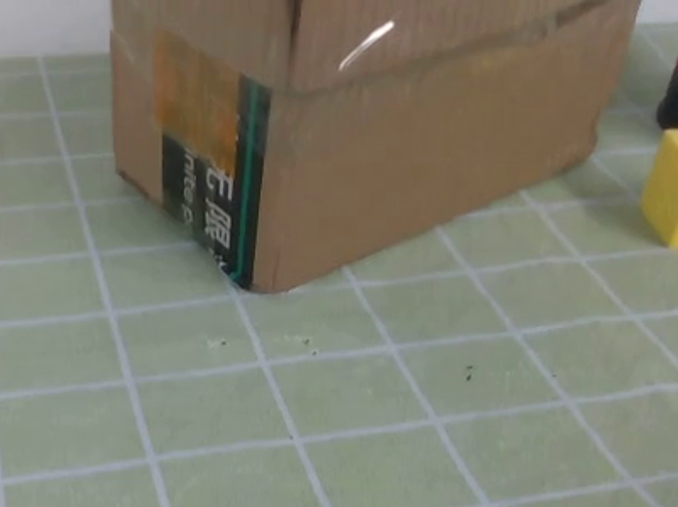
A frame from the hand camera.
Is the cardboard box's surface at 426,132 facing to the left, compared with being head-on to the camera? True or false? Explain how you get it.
Normal (right, down, forward): (0.67, 0.49, -0.56)
Result: false
